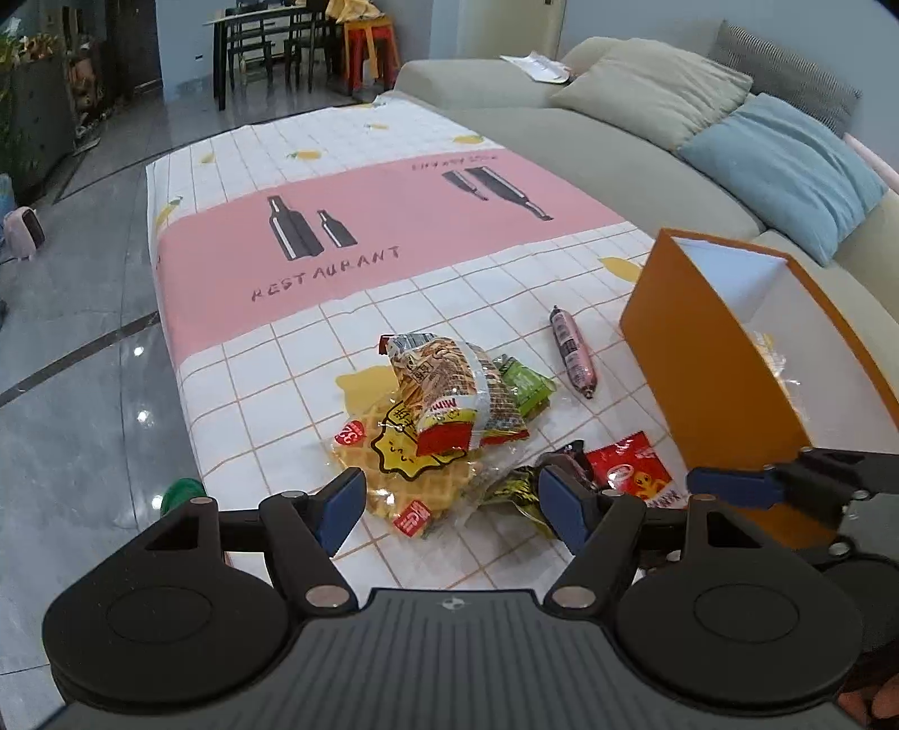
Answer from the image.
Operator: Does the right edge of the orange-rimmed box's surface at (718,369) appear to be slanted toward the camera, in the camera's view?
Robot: Yes.
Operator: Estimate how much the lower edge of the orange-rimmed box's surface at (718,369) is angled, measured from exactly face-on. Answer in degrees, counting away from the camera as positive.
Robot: 3
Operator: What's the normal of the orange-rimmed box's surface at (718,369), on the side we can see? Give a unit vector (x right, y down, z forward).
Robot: [-0.99, 0.04, -0.16]
